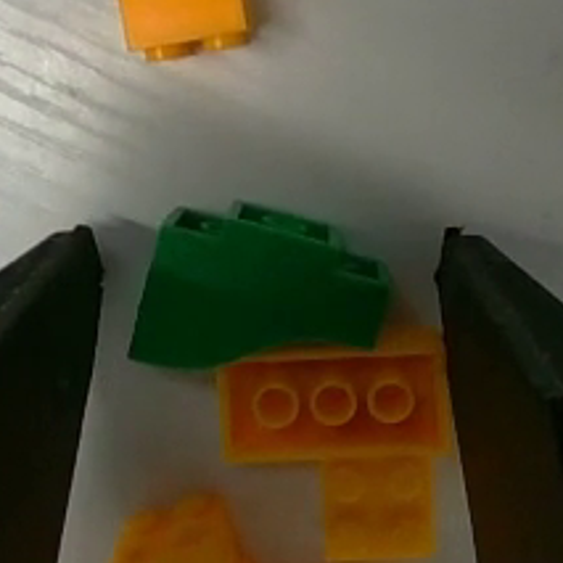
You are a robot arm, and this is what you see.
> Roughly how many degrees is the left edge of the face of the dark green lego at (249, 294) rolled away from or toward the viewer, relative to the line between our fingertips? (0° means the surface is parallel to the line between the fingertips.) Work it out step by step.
Normal (right, down, forward): (-0.04, 0.21, -0.98)
Line between the fingertips: (1.00, -0.01, -0.03)
Result: 1 degree away
